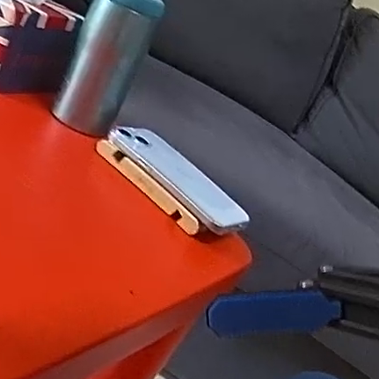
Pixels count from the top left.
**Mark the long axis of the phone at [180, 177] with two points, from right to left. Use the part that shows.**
[241, 232] and [115, 125]

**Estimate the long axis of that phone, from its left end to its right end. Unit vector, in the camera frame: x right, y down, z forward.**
[0.73, 0.61, -0.32]

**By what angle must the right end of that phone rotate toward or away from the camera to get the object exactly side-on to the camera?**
Turn it 20° away from the camera.

